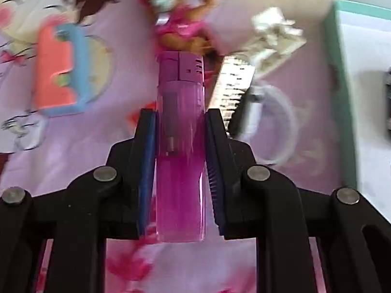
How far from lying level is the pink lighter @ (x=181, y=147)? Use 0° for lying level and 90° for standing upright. 15 degrees
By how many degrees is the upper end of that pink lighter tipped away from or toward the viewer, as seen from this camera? 2 degrees toward
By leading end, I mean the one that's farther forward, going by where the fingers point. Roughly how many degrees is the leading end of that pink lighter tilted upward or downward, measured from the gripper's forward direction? 57 degrees up
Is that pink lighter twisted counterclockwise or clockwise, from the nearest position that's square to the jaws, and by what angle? 0 degrees
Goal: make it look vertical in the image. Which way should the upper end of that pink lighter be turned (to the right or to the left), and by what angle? 0 degrees
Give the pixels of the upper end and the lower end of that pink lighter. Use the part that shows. (x=181, y=51) and (x=180, y=242)
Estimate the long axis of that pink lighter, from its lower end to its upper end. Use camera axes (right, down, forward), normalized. [0.00, -1.00, -0.04]
